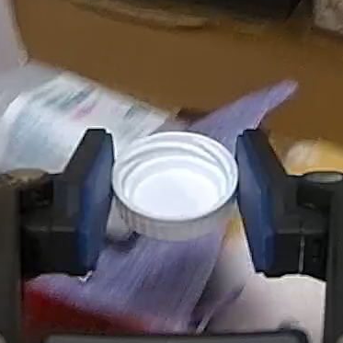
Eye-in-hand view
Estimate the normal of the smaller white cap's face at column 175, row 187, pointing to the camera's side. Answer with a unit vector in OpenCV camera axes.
x=0.03, y=-0.36, z=-0.93

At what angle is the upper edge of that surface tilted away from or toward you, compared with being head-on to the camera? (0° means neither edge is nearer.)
away by 20°

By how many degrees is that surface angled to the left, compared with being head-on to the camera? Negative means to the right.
-2

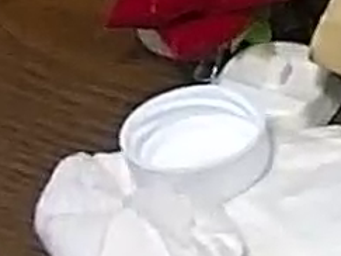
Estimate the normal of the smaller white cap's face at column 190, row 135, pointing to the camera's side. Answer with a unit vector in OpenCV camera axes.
x=-0.07, y=-0.77, z=-0.64

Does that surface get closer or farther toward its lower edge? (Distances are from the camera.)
closer

